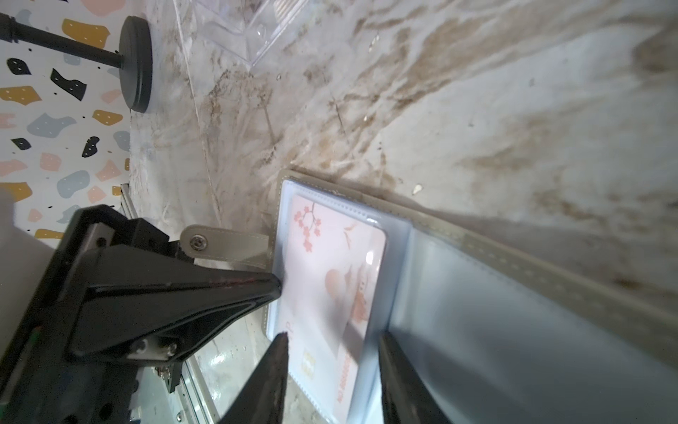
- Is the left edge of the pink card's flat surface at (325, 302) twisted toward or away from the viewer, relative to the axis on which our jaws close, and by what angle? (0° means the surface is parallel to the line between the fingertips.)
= 42 deg away from the viewer.
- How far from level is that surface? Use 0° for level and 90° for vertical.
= 1 deg.
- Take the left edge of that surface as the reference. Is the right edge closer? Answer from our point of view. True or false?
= True.
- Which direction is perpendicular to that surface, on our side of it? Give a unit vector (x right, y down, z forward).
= (-0.65, 0.06, -0.75)
